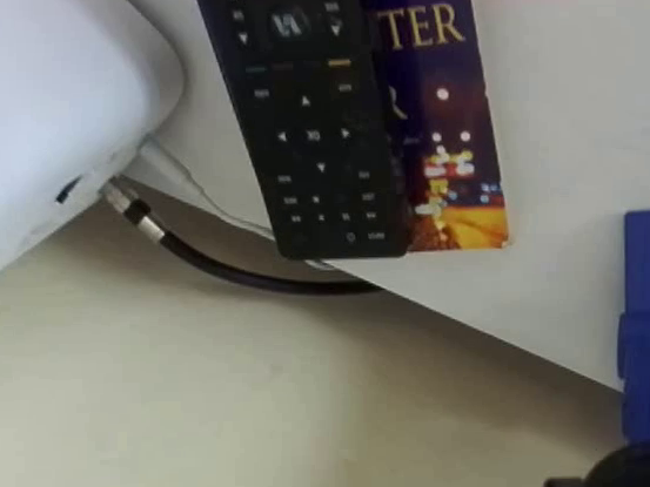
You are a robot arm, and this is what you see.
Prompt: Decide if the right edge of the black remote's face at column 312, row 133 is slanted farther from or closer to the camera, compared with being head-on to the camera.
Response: Closer to the camera

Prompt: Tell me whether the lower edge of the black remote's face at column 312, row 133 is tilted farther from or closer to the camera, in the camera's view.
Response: Farther from the camera

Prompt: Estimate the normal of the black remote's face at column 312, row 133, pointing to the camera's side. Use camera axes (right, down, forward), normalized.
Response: x=-0.31, y=0.43, z=-0.85

